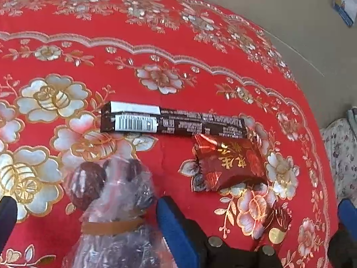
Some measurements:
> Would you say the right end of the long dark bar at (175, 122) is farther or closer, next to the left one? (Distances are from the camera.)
Farther.
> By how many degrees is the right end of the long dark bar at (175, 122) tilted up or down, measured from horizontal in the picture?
5 deg down.
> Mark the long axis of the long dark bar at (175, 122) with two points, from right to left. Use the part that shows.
(248, 130) and (100, 116)
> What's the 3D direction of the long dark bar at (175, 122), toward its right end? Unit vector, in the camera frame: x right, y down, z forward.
x=0.90, y=0.06, z=0.43
